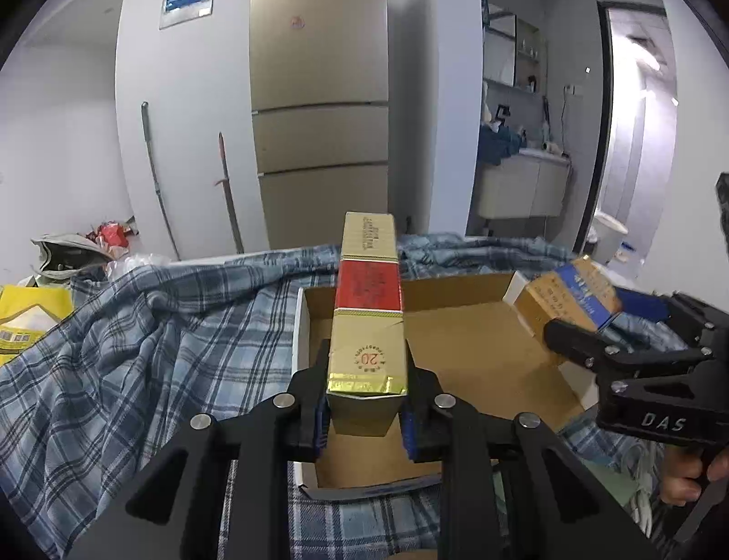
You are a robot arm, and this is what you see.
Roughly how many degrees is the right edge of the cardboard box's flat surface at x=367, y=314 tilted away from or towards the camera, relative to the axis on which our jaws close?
0°
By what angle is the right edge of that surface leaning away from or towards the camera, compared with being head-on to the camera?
2° away
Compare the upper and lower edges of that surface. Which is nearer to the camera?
Lower
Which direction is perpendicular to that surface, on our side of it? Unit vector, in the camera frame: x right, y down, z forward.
[0.02, -0.68, -0.73]
